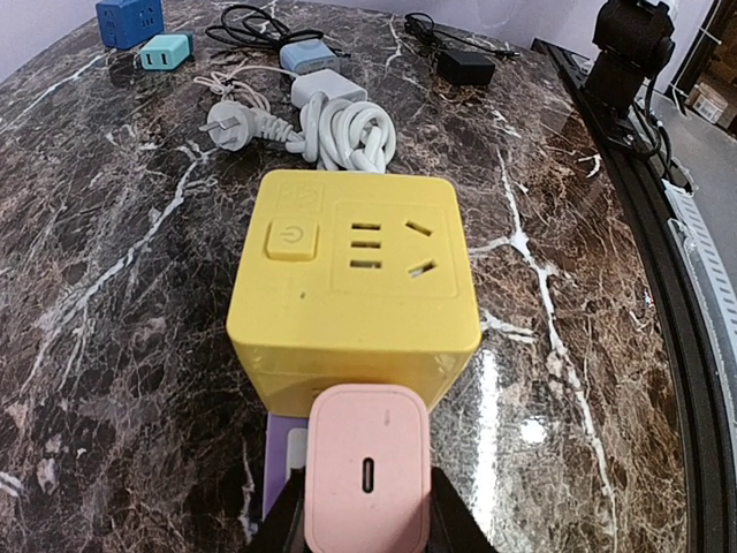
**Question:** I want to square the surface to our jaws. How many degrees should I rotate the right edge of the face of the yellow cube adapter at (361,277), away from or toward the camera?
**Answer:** turn it 4 deg toward the camera

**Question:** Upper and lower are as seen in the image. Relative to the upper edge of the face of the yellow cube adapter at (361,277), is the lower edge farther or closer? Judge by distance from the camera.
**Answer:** closer

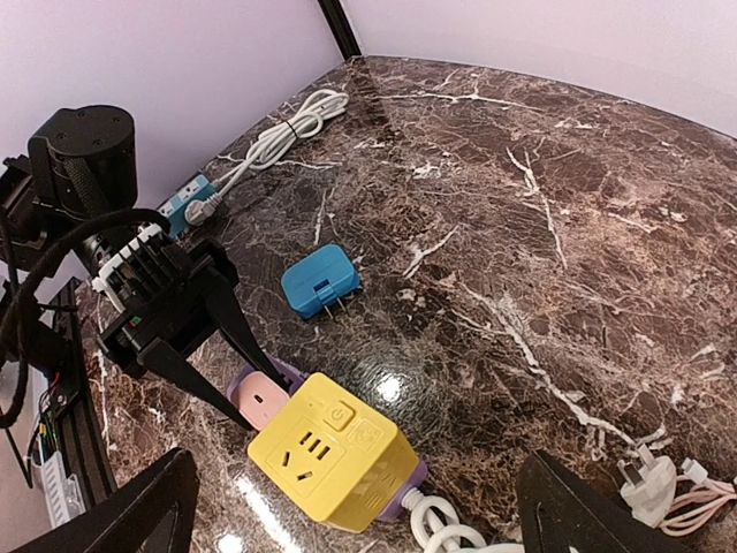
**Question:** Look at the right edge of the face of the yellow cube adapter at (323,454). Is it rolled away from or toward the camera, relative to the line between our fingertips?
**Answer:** toward the camera

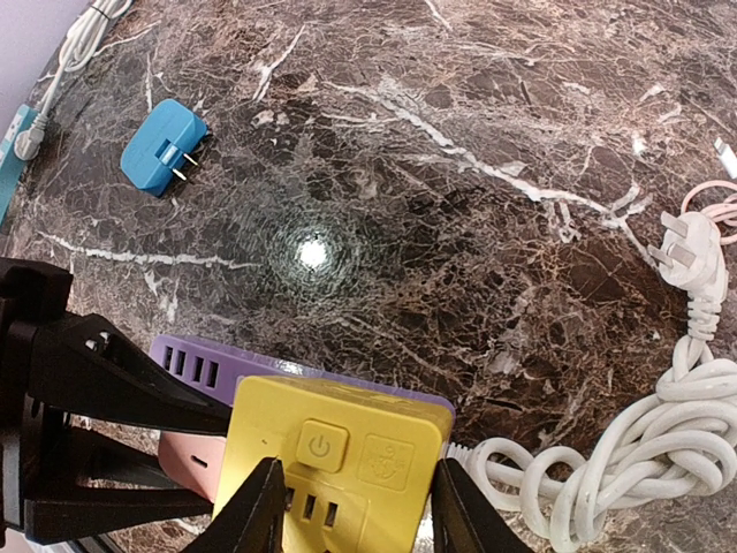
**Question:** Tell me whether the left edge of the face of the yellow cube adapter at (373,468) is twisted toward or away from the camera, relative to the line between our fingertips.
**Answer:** away from the camera

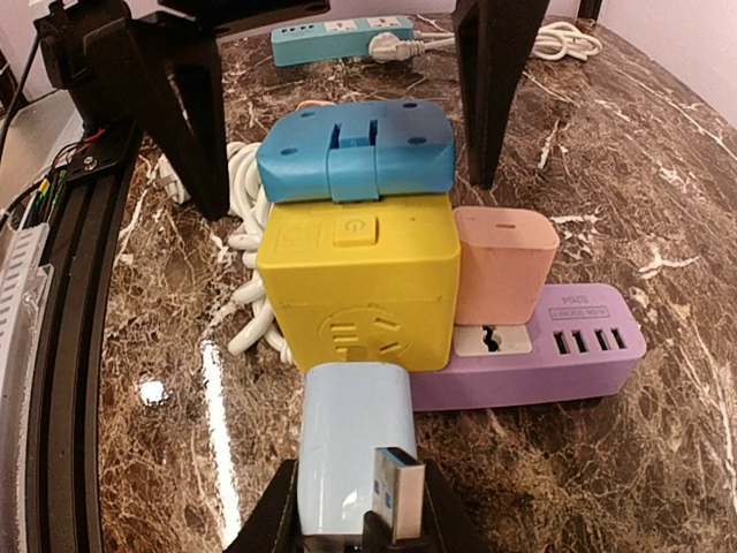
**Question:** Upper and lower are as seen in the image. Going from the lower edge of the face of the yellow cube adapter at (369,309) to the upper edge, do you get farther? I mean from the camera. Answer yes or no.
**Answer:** no

